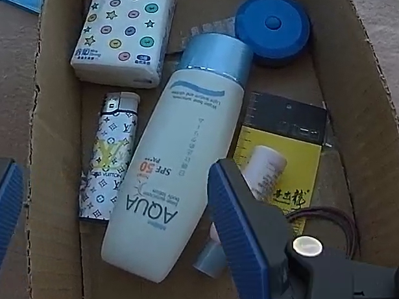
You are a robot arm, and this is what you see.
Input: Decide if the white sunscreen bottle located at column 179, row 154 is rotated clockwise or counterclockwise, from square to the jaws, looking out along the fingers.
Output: CW.
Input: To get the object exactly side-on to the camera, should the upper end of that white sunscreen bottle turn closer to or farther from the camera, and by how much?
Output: Turn it closer to the camera by 18°.
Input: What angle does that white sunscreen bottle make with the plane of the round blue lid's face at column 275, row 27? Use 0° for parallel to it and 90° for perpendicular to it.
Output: 5°.
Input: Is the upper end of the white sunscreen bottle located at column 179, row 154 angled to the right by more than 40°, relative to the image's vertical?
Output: No.
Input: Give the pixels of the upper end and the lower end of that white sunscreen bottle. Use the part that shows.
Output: column 225, row 34 and column 128, row 271
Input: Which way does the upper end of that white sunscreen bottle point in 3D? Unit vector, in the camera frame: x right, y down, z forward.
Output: [0.33, -0.89, 0.31]
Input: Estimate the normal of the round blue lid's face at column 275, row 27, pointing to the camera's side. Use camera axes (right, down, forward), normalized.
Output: [-0.05, -0.26, -0.96]
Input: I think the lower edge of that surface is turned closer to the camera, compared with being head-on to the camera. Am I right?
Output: Yes.
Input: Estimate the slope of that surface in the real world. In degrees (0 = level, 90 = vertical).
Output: 4°.
